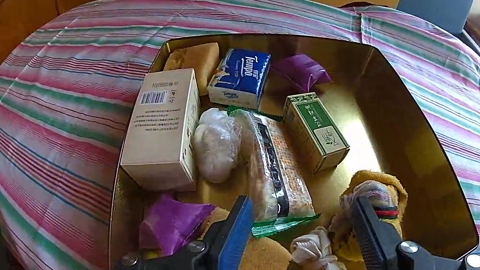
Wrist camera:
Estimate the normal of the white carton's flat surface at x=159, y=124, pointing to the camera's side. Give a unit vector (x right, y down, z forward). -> x=-0.03, y=-0.57, z=-0.82
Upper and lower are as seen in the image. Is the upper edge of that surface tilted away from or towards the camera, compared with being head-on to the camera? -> Away.
